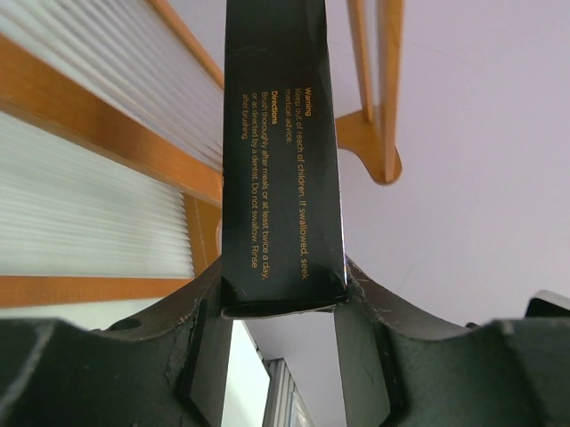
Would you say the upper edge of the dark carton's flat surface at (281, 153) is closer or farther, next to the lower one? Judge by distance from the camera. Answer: Farther
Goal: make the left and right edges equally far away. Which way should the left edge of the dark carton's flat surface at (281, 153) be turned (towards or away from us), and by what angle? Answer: Turn it 5 degrees towards us
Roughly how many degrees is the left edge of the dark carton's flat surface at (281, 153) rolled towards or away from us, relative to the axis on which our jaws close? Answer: 3 degrees away from us
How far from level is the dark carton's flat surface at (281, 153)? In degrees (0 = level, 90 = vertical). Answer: 78 degrees
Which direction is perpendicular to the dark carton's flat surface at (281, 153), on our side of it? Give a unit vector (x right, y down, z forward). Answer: x=-0.07, y=-0.27, z=-0.96
